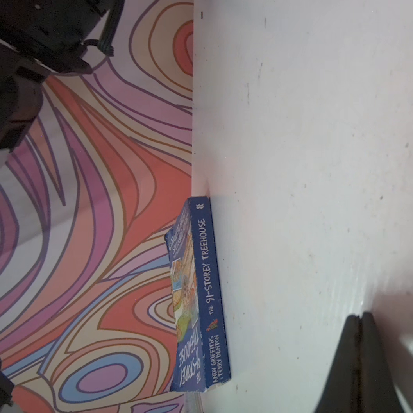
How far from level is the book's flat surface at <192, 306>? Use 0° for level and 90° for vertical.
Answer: 4°.
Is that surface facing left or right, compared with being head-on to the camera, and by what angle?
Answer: Left by 78°.
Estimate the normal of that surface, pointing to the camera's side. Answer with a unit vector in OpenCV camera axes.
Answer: [-0.97, 0.02, -0.26]
